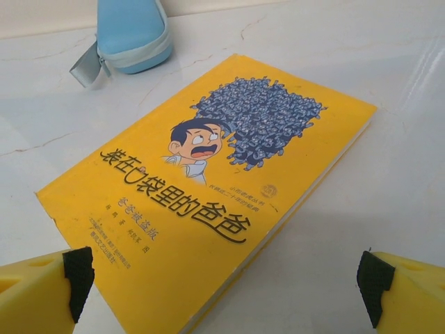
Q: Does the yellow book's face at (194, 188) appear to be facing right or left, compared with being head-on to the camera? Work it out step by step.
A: Normal (right, down, forward): (-0.13, -0.63, -0.77)
Result: Left
